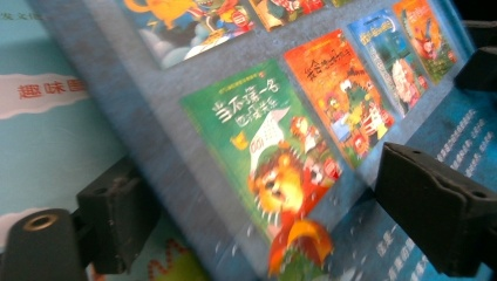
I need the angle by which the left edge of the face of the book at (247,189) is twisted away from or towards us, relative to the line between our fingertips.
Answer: Towards by 20°
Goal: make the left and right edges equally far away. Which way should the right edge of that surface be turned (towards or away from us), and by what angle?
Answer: Turn it towards us by 19°
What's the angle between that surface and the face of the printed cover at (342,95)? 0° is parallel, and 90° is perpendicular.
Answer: 10°
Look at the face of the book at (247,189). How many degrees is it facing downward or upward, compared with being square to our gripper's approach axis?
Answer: Up by 29°
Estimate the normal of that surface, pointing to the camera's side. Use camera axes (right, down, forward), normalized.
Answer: [0.33, -0.18, -0.92]
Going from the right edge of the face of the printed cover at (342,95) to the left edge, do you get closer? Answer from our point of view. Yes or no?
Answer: Yes
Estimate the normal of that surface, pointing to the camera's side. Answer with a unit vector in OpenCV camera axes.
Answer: [0.46, -0.26, -0.85]
